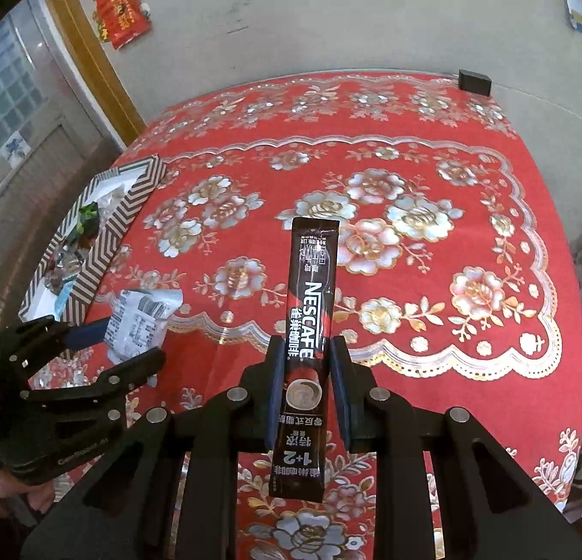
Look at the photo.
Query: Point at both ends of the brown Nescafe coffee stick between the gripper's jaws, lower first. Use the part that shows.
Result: [298, 501] and [314, 218]
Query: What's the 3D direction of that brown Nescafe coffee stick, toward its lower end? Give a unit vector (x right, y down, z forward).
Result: (-0.08, 0.93, -0.36)
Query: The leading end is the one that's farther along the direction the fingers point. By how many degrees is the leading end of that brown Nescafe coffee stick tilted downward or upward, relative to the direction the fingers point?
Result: 54 degrees up
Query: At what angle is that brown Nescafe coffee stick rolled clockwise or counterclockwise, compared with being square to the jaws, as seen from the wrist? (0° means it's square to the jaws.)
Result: 4 degrees CW
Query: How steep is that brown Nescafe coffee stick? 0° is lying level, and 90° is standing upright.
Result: 7 degrees
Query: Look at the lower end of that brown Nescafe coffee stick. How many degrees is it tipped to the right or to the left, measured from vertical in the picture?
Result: 3 degrees left
